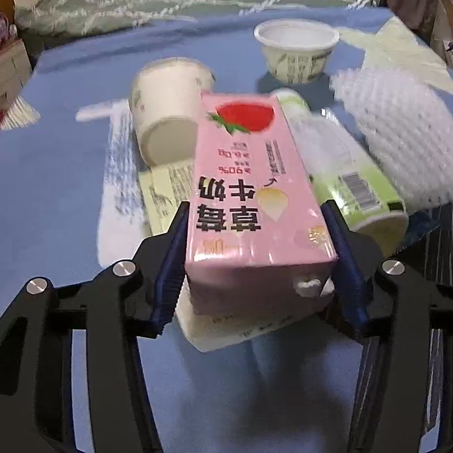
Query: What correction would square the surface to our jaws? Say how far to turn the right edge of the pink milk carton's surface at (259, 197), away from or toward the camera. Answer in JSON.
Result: {"turn": "toward", "degrees": 3}
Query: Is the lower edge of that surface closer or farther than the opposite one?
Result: Closer
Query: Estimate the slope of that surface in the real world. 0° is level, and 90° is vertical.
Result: 8 deg
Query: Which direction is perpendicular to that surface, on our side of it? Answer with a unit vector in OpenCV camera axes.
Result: [0.01, -0.63, -0.78]
